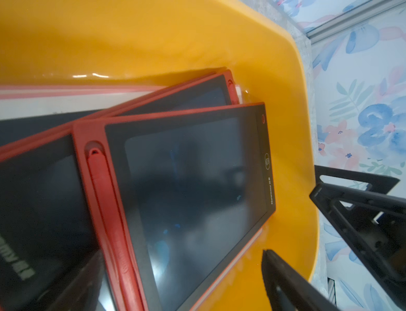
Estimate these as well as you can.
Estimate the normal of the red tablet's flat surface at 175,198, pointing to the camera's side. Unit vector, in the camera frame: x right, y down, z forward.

(0.72, -0.02, -0.69)

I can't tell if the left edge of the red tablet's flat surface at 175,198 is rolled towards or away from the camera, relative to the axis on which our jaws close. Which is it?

towards the camera

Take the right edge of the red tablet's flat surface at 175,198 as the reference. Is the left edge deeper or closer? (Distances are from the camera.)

closer

